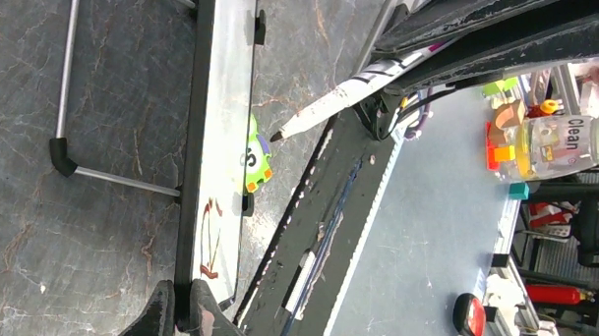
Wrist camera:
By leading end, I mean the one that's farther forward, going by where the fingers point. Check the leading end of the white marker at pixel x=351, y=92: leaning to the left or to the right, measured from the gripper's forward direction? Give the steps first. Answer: Ends: right x=450, y=36; left x=269, y=139
Axis, left to right (right, down, forward): [0.87, -0.48, 0.13]
Fingers: [-0.18, -0.66, 0.73]
Result: right
